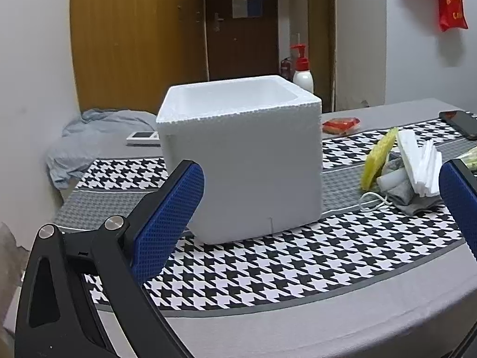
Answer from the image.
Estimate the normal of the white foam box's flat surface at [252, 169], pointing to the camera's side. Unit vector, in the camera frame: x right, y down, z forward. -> (0.16, 0.48, -0.86)
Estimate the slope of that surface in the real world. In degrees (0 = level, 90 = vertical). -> 89 degrees.
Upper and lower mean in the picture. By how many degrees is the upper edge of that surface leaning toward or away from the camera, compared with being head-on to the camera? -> Toward by 28 degrees.
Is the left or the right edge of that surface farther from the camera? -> Right.
